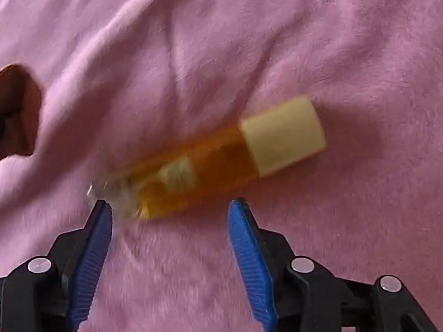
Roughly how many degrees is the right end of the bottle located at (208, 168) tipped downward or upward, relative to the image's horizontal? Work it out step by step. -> Ends: right (320, 120); left (94, 210)
Result: 22° up
